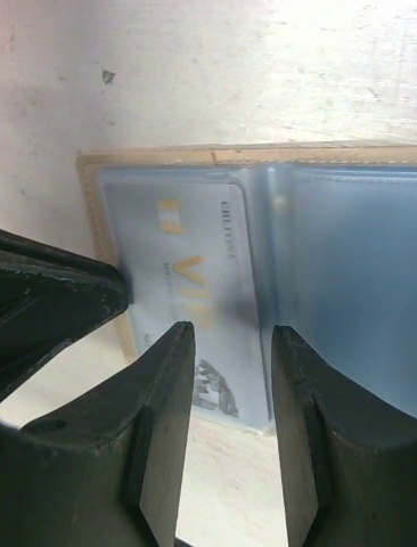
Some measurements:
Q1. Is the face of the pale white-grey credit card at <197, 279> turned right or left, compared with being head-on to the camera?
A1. Left

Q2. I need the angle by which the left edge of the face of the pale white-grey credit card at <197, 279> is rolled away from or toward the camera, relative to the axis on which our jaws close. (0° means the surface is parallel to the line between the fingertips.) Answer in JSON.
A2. {"direction": "away", "degrees": 29}

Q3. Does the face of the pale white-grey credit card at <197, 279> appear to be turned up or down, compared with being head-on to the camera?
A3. Down

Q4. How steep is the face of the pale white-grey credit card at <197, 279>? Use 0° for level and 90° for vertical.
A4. 2 degrees

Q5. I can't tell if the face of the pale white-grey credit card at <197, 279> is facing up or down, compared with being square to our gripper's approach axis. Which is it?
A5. Up

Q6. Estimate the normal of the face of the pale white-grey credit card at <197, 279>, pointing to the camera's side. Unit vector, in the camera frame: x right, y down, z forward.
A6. x=-0.54, y=0.38, z=-0.75

